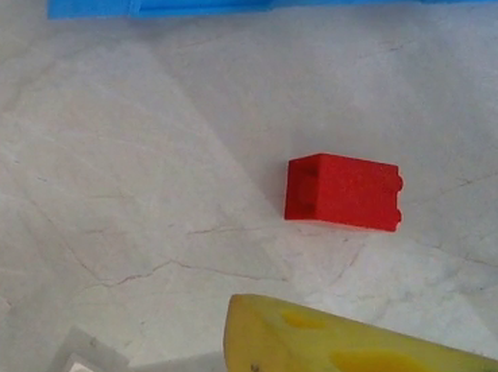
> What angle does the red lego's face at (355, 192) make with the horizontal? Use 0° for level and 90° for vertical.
1 deg
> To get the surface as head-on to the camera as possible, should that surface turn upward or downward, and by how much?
Turn it down by 4 deg
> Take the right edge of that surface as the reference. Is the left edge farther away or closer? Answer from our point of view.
Closer
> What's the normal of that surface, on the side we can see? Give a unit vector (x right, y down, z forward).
x=0.37, y=-0.06, z=-0.93
